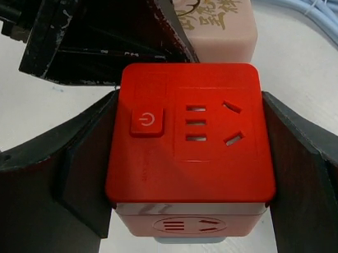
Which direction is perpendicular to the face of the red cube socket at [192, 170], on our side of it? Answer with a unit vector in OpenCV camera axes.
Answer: (-0.05, -0.44, -0.89)
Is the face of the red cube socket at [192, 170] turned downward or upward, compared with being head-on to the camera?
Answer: upward
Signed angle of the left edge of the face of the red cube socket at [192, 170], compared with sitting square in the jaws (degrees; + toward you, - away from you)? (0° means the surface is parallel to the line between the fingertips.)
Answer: 1
